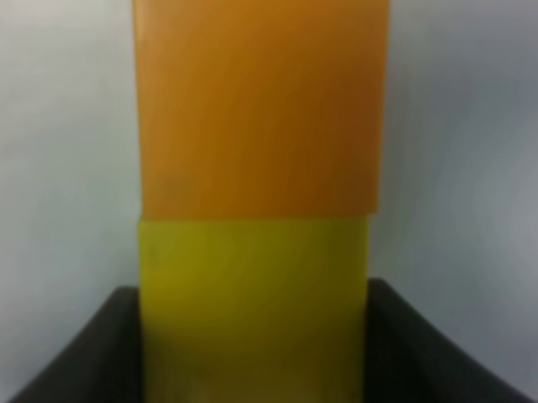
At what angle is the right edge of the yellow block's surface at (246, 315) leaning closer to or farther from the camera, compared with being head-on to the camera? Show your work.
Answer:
Normal (right, down, forward): x=0.13, y=0.23, z=-0.97
Result: Farther by 6 degrees
